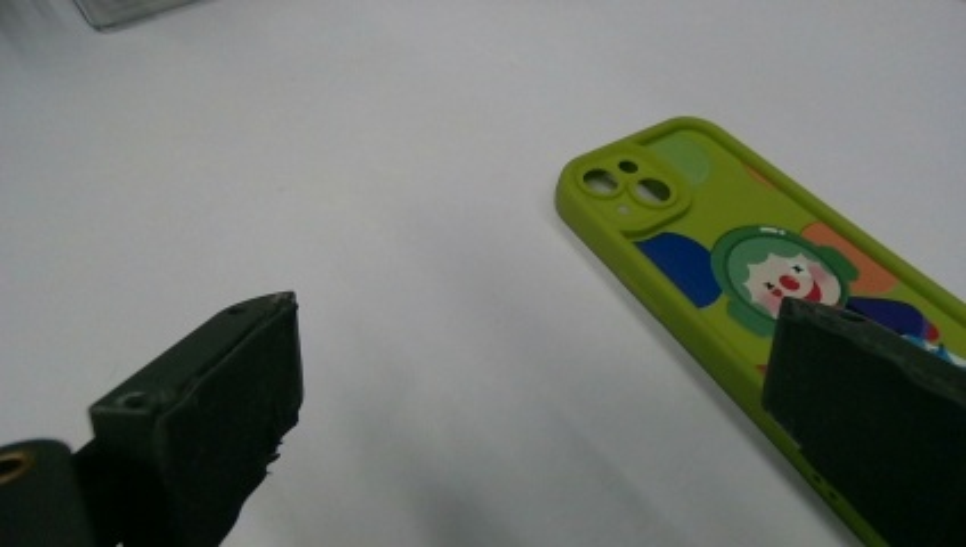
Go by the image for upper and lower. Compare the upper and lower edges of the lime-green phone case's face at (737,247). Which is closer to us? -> lower
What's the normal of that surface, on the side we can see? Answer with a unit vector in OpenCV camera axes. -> [0.01, -0.58, -0.82]
